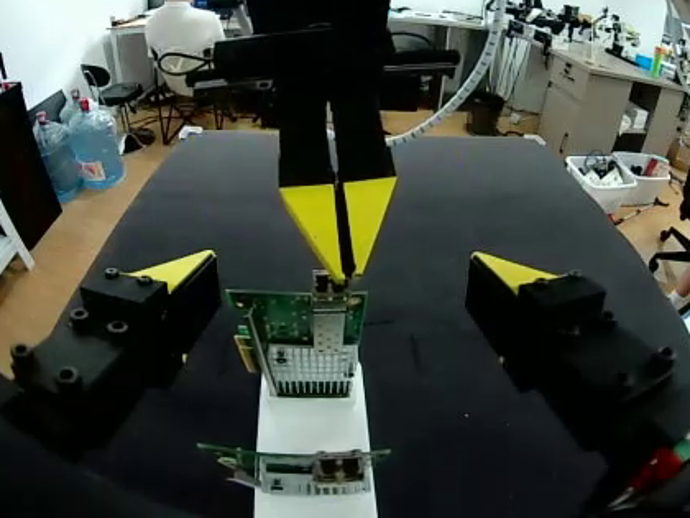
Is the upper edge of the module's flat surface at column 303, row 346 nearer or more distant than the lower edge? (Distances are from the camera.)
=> nearer
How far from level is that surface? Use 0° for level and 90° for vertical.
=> 86°
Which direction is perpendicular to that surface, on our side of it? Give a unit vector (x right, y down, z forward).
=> x=0.05, y=0.69, z=-0.73
